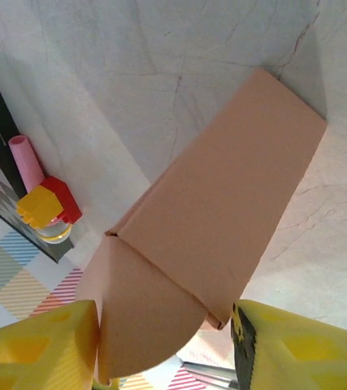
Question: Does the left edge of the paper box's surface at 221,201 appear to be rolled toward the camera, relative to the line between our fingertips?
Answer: Yes.

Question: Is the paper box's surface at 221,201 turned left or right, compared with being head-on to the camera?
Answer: Right.

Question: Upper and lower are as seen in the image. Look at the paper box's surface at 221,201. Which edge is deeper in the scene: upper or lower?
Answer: Upper.

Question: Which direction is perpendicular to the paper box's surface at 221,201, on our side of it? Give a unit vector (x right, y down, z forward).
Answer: [0.33, -0.37, -0.87]

